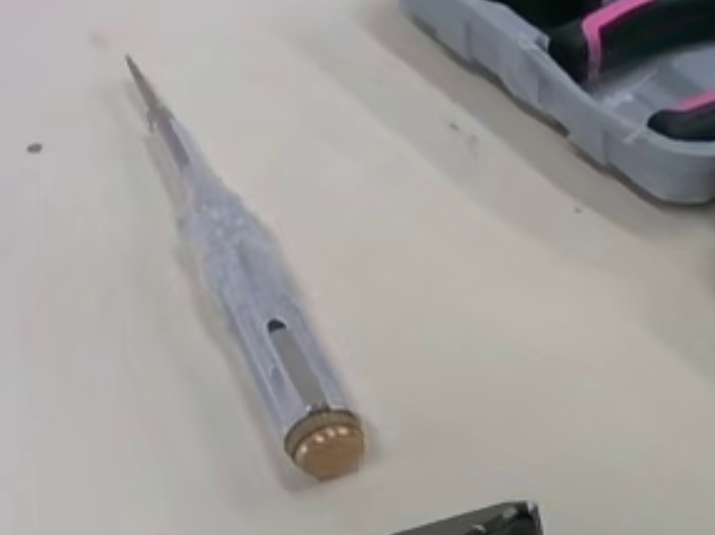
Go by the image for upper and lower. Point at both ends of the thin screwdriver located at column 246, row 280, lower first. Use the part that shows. column 342, row 474 and column 134, row 56
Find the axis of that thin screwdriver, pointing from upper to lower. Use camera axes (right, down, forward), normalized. [0.31, 0.59, -0.74]
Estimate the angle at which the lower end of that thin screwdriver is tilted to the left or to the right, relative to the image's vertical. to the right by 26 deg
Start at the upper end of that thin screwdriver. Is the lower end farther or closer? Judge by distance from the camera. closer
